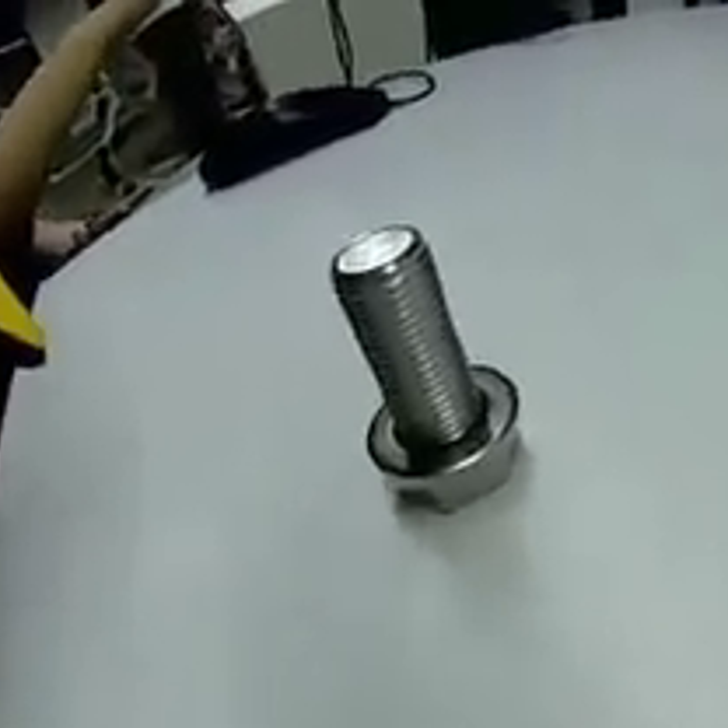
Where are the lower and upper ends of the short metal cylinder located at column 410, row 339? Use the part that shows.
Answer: column 453, row 448 and column 368, row 232
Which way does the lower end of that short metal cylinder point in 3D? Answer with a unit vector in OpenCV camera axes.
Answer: [0.37, 0.75, 0.55]
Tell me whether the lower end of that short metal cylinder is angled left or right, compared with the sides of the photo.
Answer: right
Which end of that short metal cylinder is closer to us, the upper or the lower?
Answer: upper
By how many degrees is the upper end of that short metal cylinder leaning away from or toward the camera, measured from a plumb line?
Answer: away by 1 degree
